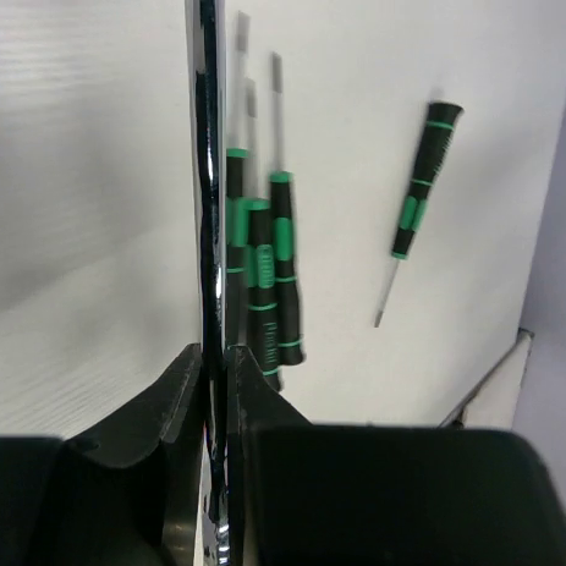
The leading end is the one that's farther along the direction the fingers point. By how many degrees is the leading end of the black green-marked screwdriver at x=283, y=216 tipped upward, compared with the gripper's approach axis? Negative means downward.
58
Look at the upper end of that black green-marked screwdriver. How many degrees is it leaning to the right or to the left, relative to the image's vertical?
Left by 3 deg
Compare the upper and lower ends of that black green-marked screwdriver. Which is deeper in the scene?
Lower
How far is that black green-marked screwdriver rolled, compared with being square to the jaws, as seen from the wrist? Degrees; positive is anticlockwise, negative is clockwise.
6
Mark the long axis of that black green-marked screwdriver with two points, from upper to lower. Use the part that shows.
x=274, y=53 and x=291, y=365
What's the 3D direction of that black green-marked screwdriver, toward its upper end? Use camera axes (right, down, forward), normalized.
x=-0.05, y=-0.95, z=-0.30
